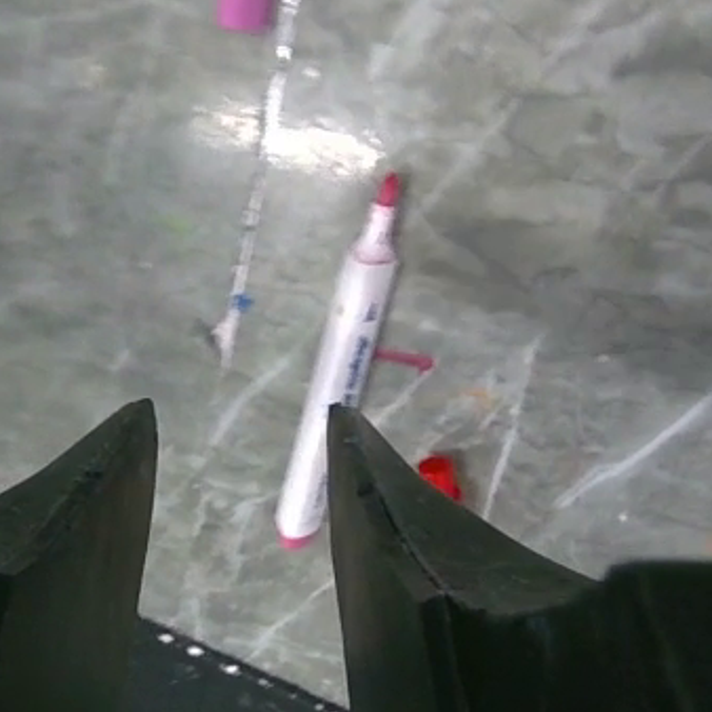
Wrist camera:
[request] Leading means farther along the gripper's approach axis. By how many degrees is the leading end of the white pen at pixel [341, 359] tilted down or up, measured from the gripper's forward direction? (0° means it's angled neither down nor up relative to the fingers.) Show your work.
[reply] Ends: upper [397, 174]; lower [284, 546]
Axis, lower to upper (right, down, forward): [0.27, -0.86, -0.42]
Fingers: [-0.06, -0.79, 0.61]
Result: 65° up
